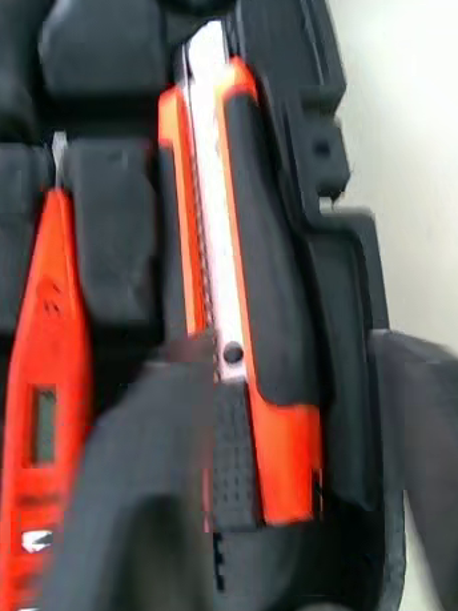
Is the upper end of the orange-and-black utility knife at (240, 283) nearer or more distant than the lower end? more distant
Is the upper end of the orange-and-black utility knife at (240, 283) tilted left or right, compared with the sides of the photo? left
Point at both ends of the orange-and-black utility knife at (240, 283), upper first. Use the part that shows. (186, 26) and (290, 523)
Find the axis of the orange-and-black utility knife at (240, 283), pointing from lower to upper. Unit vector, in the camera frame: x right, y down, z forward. [-0.18, -0.90, 0.40]
